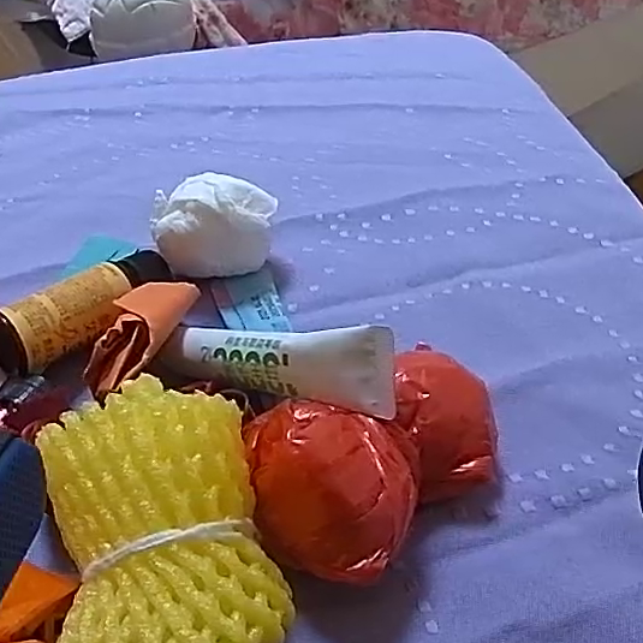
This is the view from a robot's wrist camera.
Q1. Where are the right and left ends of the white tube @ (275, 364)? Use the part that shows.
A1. (396, 375) and (155, 351)

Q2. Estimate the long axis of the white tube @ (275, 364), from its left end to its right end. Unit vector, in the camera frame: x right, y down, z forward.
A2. [0.78, 0.03, -0.63]

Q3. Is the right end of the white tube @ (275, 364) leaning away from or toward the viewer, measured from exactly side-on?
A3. toward the viewer

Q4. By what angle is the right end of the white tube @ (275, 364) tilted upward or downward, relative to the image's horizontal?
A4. downward by 6 degrees

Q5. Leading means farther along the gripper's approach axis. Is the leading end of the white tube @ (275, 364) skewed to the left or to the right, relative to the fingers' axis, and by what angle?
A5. to the left by 53 degrees

